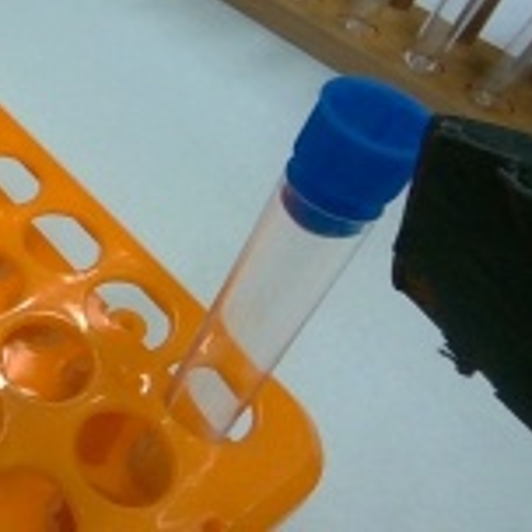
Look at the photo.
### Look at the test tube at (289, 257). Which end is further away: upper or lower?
the lower end

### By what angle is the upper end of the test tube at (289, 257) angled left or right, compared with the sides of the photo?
30 degrees right

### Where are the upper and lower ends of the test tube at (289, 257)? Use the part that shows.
(389, 87) and (191, 422)

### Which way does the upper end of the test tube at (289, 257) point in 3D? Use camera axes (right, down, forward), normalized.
x=0.35, y=-0.64, z=-0.69

